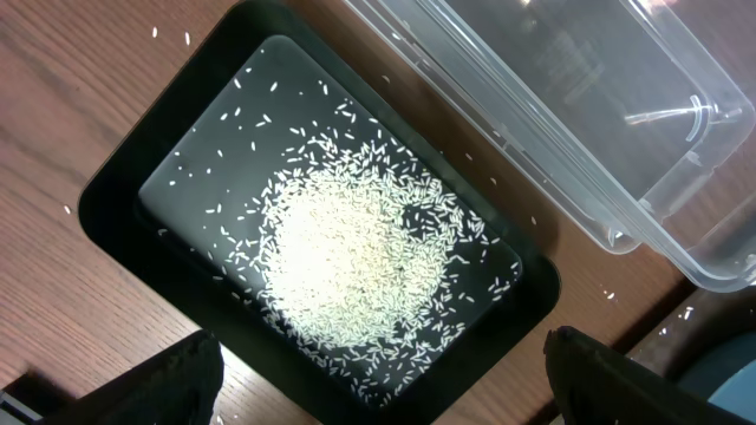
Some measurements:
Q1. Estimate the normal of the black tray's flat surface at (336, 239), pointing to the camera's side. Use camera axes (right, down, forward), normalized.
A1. (0.02, 0.17, -0.98)

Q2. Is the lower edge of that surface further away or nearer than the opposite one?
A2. further away

